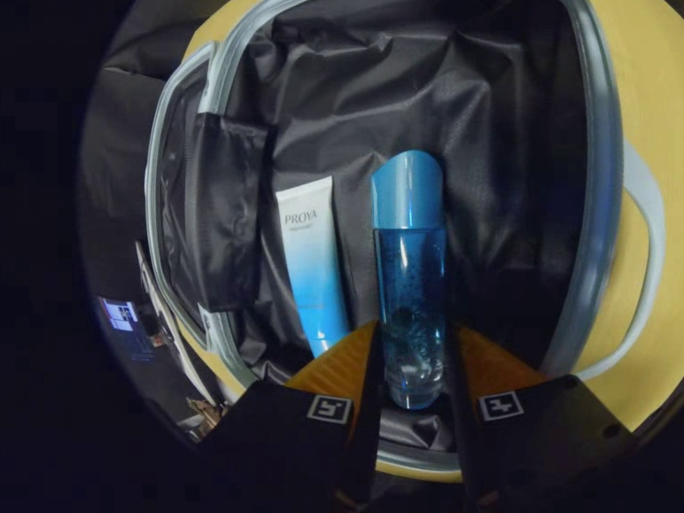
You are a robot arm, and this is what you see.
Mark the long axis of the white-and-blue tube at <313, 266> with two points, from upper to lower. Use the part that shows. <304, 176> and <332, 355>
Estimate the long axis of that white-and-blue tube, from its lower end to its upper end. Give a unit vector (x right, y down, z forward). (-0.13, -0.99, 0.05)
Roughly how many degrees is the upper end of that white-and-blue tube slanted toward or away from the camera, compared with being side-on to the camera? 1 degree away
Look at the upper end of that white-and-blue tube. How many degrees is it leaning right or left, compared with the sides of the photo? 9 degrees left
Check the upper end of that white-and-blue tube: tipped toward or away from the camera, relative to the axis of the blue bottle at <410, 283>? Away
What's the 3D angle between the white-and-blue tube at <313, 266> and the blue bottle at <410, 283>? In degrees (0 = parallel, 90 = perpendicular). 11 degrees
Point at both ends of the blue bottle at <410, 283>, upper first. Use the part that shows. <401, 151> and <420, 411>
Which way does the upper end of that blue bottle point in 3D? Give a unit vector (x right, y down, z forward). (-0.07, -0.99, -0.14)
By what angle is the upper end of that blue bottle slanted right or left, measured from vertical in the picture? 4 degrees left
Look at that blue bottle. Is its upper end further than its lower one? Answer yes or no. No
